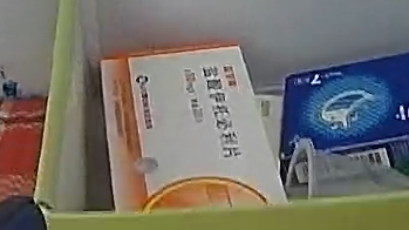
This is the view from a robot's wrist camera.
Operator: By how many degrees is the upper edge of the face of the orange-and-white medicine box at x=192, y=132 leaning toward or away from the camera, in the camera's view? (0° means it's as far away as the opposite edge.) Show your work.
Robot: Normal (right, down, forward): x=-0.04, y=-0.74, z=-0.67
Result: away by 47 degrees
